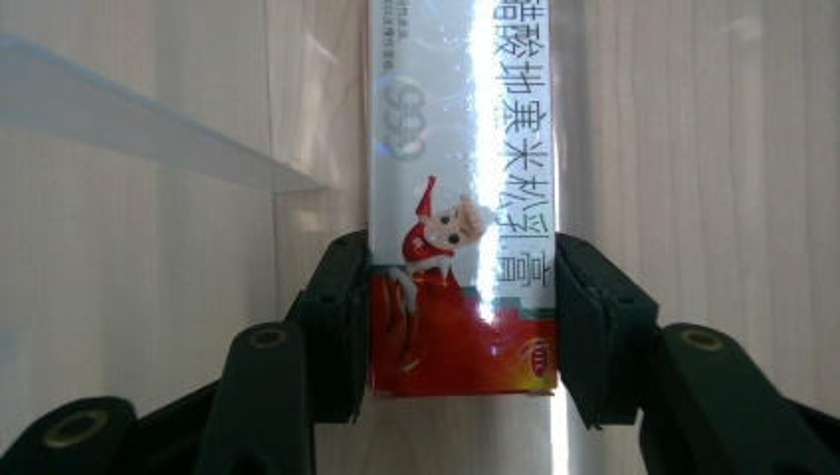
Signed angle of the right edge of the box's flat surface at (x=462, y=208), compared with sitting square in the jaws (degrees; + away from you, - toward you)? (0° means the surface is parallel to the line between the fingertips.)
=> -2
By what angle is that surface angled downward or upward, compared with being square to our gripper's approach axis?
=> Upward by 19 deg
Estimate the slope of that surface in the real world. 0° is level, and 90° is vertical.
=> 3 deg
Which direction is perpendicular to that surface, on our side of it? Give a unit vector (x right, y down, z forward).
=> (-0.03, -0.03, -1.00)
